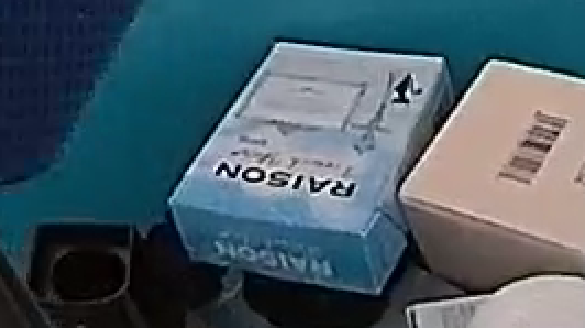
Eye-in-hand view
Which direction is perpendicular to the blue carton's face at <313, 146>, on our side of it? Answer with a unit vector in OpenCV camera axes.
[-0.17, -0.77, -0.61]
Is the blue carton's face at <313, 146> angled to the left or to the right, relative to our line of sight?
To the left.
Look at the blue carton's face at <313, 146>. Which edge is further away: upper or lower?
The upper edge.
